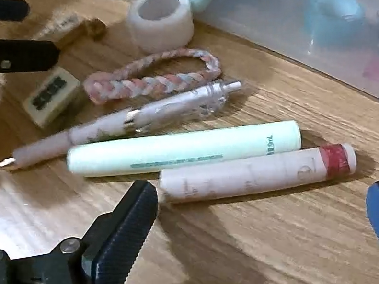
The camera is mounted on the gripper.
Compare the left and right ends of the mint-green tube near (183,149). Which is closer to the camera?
The right end
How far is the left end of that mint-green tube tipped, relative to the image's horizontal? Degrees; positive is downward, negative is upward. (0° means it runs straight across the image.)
8
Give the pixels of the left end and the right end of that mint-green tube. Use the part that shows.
(67,163) and (299,132)
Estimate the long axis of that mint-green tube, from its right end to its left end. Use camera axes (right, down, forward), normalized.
(-0.98, 0.14, 0.12)
